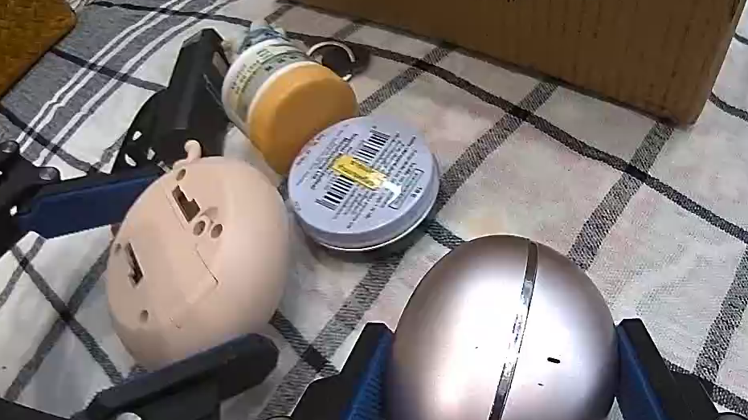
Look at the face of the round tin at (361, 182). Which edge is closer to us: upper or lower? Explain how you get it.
Normal (right, down, forward): x=-0.21, y=-0.55, z=-0.81
Result: lower
